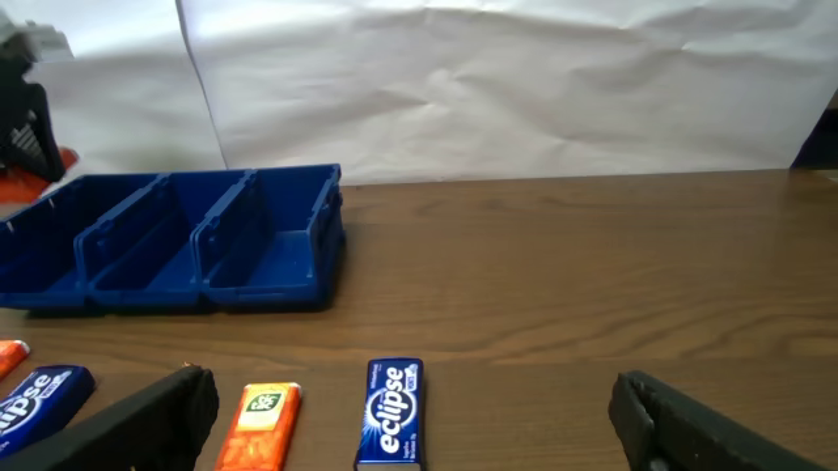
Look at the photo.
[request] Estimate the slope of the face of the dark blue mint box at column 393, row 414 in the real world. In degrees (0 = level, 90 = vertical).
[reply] 2°
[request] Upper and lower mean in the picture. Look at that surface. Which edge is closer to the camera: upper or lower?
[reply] lower
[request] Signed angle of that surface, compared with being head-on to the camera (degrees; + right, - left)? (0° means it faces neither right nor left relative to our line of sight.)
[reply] -4
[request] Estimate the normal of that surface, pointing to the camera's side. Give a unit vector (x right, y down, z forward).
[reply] [-0.02, -0.85, -0.52]
